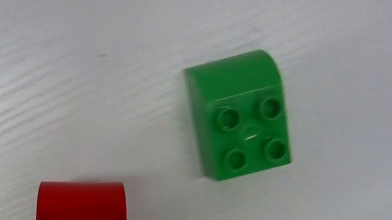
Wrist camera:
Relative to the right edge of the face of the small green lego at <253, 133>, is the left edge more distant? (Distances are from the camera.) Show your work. Normal (right, down, forward): [0.30, -0.09, -0.95]
Result: no
